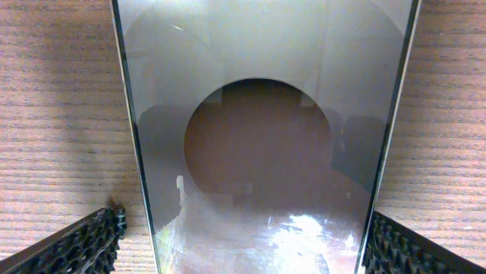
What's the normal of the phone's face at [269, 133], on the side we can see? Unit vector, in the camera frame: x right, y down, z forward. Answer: [-0.03, 0.35, -0.94]
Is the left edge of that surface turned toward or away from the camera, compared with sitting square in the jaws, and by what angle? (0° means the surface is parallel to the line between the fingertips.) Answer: 1 deg away
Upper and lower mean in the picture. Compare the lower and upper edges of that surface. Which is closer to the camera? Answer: upper
